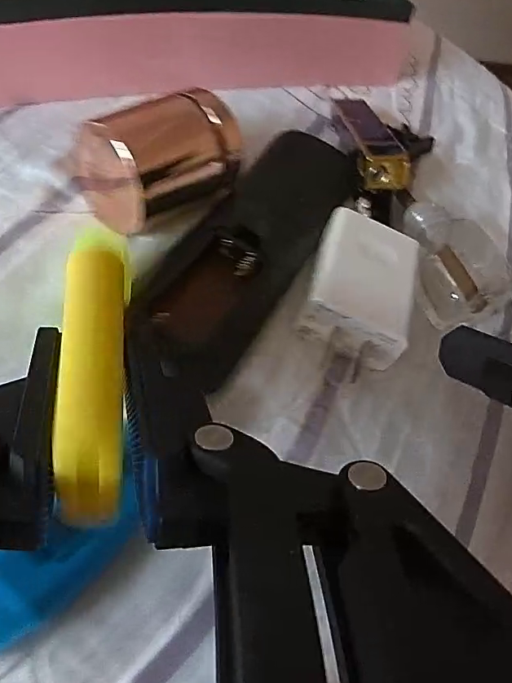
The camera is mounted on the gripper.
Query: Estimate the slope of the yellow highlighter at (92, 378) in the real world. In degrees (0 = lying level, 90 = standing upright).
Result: 10 degrees
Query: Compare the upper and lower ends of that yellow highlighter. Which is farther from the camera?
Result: Upper
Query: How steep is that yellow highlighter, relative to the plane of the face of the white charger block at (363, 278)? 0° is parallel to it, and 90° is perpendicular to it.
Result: 9 degrees
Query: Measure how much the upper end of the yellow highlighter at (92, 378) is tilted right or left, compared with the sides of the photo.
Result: Right by 2 degrees
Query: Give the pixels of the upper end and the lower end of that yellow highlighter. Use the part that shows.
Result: (96, 229) and (88, 526)
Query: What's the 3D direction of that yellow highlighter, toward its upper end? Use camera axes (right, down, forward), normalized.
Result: [-0.12, -0.94, 0.31]
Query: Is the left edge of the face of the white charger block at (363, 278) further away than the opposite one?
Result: Nope
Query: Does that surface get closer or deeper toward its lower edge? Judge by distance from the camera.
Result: Closer
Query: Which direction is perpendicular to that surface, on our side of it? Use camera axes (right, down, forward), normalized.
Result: [0.28, -0.47, -0.84]
